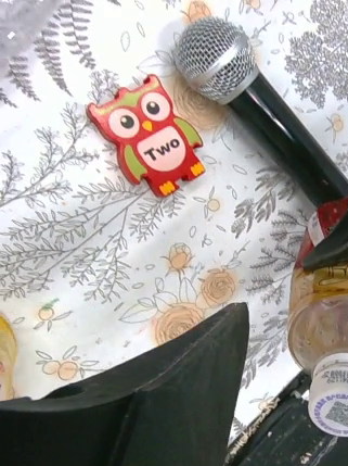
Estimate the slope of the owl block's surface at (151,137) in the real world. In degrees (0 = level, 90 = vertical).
1°
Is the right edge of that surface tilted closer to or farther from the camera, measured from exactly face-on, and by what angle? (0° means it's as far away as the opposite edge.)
farther by 11°
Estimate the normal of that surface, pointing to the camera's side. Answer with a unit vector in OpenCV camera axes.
x=0.23, y=0.08, z=-0.97
